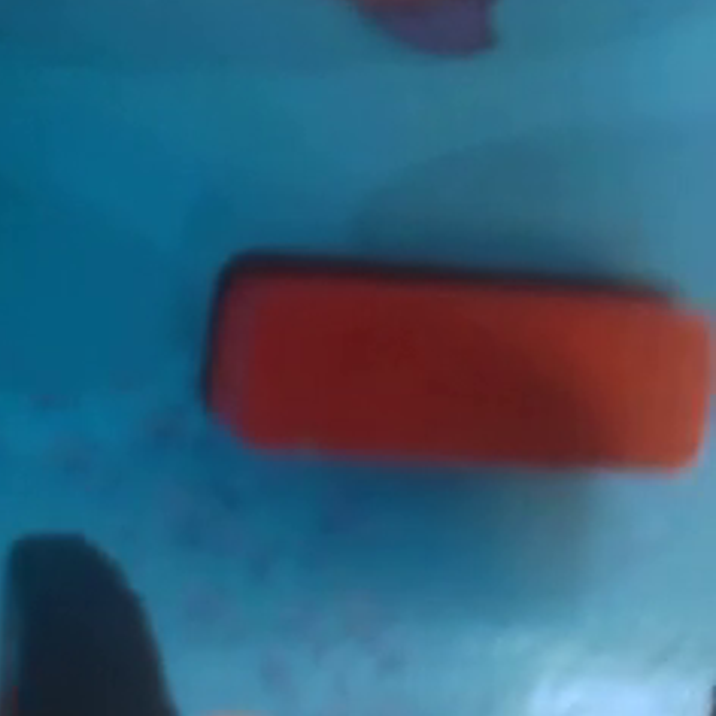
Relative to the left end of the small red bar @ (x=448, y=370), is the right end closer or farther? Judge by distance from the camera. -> farther
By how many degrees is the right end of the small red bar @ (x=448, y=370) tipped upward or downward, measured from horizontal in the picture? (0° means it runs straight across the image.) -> downward by 5°
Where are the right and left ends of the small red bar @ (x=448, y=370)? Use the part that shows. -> (x=711, y=392) and (x=209, y=351)
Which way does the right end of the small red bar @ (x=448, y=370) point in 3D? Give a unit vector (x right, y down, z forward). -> [0.96, 0.08, 0.26]
